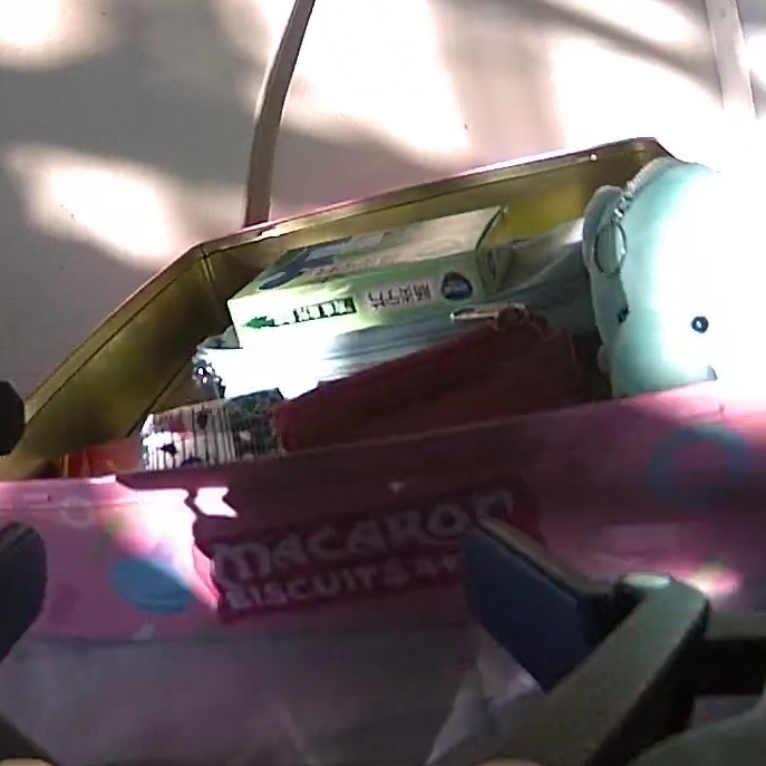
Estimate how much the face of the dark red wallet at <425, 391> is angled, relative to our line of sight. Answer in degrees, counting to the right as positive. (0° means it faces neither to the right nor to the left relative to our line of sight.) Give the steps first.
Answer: Normal (right, down, forward): [0.00, -0.23, -0.97]
Result: 3
